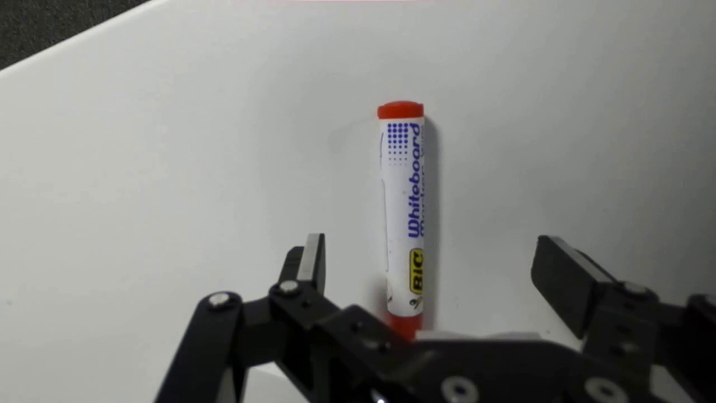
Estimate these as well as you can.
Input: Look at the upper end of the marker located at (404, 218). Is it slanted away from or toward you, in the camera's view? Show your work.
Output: Ends: upper (401, 100); lower (406, 339)
Axis, lower to upper (right, down, forward): (-0.05, -0.96, -0.27)
Result: toward me
